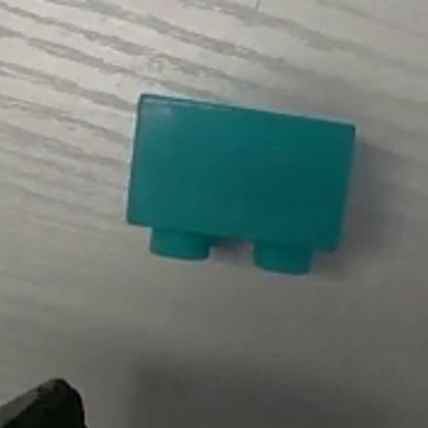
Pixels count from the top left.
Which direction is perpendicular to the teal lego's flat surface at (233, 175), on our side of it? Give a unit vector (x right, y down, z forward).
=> [-0.07, 0.13, -0.99]
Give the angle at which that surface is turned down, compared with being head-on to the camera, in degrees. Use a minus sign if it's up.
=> 5
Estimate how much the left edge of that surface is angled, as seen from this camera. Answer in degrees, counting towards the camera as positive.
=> -3
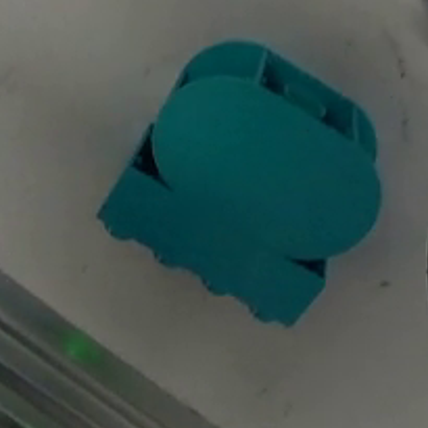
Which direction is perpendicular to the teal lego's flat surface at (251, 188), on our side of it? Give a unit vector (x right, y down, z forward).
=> [-0.15, 0.45, -0.88]
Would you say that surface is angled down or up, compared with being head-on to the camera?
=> down
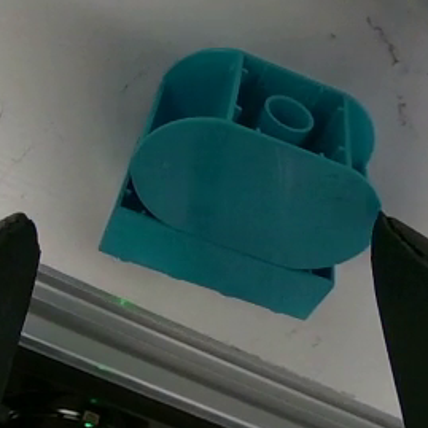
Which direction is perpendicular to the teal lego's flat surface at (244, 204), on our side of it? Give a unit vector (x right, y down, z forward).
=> [-0.14, 0.68, -0.72]
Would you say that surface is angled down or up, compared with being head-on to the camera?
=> down
